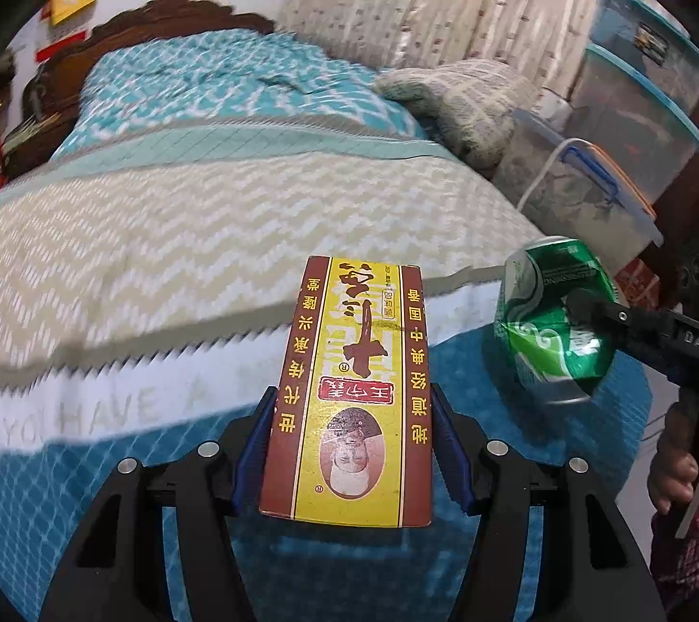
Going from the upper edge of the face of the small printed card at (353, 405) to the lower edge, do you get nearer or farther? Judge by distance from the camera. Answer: Nearer
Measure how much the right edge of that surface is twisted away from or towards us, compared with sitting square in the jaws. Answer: Away from us by 3°
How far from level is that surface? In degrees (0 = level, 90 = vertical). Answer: 11°
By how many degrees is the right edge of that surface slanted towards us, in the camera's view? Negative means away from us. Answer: -4
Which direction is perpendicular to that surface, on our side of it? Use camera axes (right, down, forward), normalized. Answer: [0.06, -0.61, -0.79]
